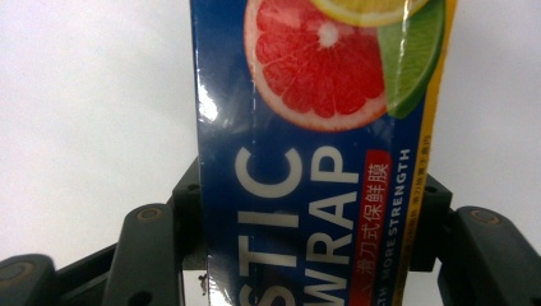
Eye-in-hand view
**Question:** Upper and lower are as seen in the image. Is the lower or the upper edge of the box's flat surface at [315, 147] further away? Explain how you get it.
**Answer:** Normal (right, down, forward): x=-0.05, y=0.27, z=-0.96
Result: the lower edge

